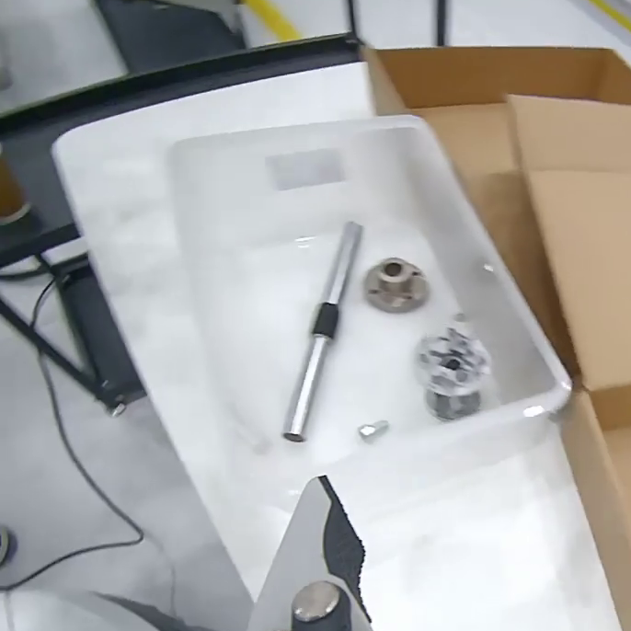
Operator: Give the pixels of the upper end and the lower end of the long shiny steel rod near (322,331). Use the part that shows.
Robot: (353,222) and (292,441)
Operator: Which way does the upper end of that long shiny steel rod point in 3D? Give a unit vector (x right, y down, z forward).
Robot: (0.24, -0.79, 0.56)
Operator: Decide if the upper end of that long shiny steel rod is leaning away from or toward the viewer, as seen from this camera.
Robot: away
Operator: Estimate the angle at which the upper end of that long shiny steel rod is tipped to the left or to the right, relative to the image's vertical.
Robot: 16 deg right
